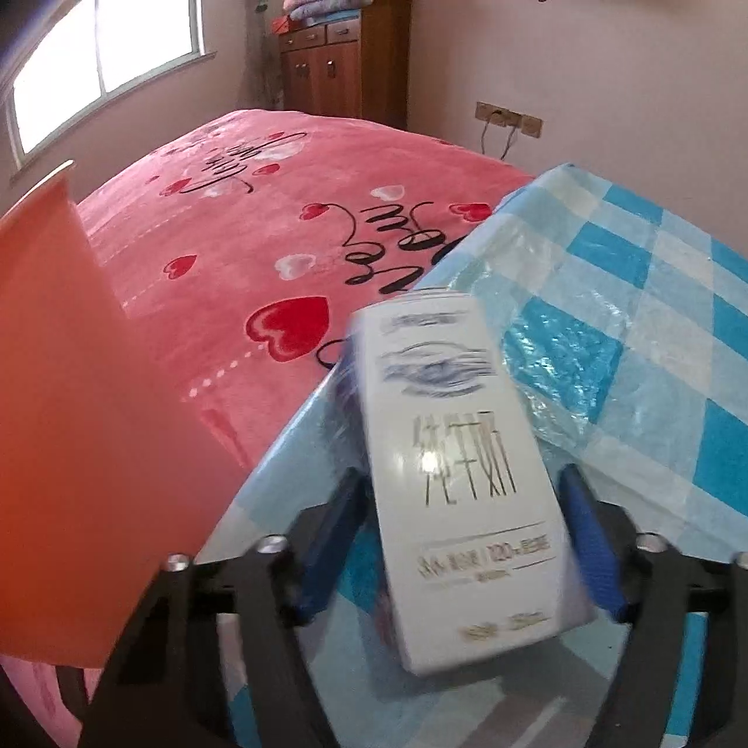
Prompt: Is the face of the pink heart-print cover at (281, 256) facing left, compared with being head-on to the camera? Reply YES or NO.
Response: YES

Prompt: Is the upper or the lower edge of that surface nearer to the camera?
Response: Lower.

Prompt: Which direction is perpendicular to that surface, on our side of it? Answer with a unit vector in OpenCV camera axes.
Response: [-0.14, -0.54, -0.83]

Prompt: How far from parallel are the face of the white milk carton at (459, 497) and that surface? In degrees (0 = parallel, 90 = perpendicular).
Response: 4 degrees.

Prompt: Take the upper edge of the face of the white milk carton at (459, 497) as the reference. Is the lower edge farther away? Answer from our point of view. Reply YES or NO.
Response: NO

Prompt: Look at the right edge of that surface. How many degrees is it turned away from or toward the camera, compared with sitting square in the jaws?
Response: 6 degrees away.

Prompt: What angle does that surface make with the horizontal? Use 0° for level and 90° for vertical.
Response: 2 degrees.

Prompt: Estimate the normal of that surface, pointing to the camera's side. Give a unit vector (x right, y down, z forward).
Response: [-0.08, -0.57, -0.82]

